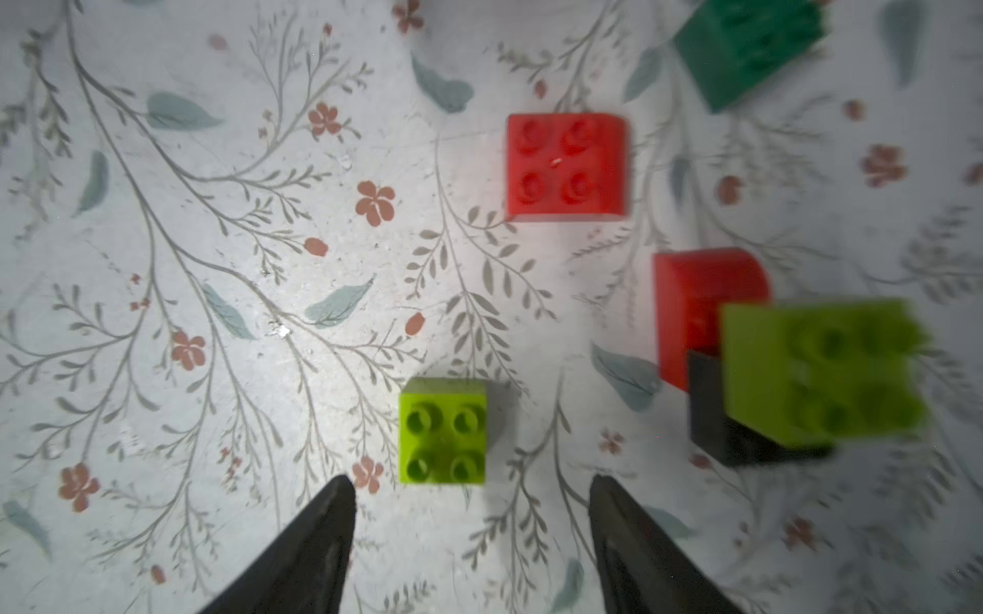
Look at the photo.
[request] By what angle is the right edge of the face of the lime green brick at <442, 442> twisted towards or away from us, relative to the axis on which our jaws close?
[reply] 2 deg away
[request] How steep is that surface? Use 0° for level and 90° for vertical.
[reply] 2 deg
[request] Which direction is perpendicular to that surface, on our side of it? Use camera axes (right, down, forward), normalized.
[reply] (0.07, 0.06, -1.00)
